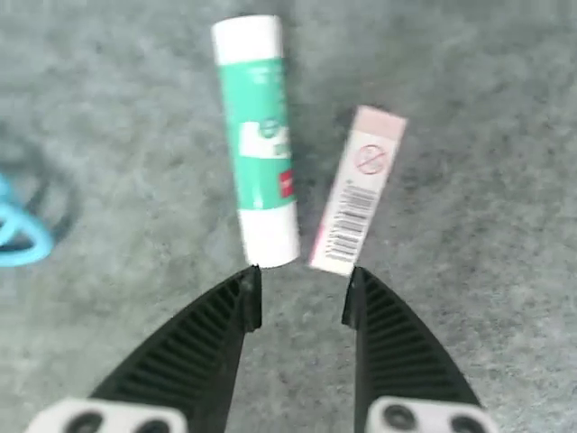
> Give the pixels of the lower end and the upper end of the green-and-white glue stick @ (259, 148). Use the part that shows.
(273, 267) and (242, 16)
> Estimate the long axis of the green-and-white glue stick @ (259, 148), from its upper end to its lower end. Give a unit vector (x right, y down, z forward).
x=0.10, y=0.95, z=0.30
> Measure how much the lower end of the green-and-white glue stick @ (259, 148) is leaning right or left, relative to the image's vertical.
right by 7 deg
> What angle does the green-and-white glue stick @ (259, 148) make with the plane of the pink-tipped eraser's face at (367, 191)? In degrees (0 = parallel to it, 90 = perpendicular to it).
6 deg
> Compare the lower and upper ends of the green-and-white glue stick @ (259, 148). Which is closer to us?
upper
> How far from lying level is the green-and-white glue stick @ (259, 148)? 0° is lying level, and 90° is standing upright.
0 deg
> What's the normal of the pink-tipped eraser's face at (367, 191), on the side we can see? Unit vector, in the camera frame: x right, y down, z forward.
x=0.07, y=0.19, z=-0.98
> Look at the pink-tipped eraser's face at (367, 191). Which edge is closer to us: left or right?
left
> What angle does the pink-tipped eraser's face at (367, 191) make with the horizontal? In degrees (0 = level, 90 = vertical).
9 deg
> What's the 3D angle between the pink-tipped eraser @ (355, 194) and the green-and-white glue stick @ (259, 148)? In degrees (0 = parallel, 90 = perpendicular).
23 deg
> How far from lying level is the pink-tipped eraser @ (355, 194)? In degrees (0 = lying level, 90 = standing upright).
7 deg
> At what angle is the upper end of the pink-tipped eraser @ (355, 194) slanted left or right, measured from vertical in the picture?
right by 18 deg
